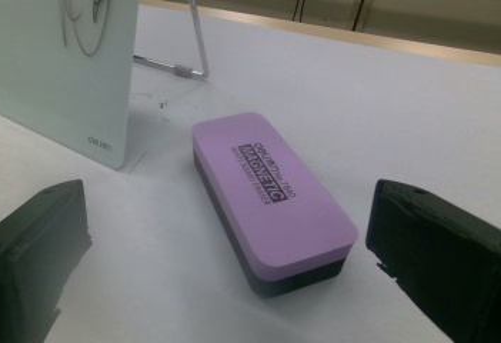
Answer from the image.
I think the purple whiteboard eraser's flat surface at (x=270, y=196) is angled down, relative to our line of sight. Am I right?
no
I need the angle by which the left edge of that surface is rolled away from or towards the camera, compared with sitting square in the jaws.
4 degrees away
